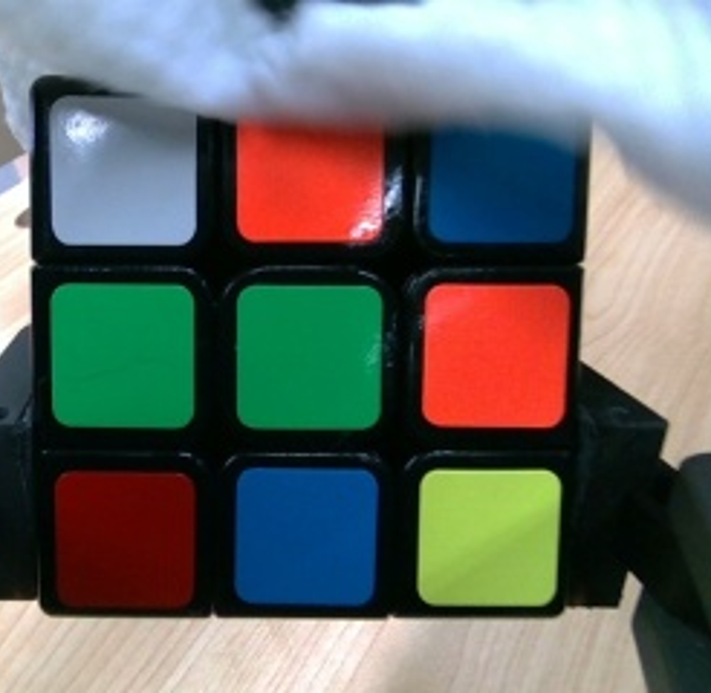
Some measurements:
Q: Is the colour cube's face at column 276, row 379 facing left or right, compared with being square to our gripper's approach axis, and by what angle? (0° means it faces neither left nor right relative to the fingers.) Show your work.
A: Normal (right, down, forward): [0.18, 0.10, -0.98]
Fingers: [-0.22, -0.30, 0.93]
Result: Left by 3°
